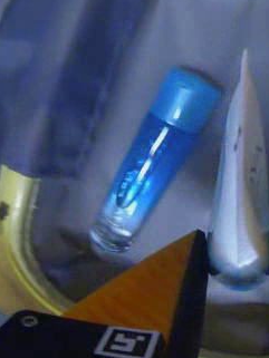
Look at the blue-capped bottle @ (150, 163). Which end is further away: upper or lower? lower
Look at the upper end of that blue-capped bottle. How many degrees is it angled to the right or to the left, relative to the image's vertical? 28° right
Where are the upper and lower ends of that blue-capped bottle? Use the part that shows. (199, 73) and (102, 254)
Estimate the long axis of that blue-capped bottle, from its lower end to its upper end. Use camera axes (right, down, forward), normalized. [0.40, -0.85, -0.34]
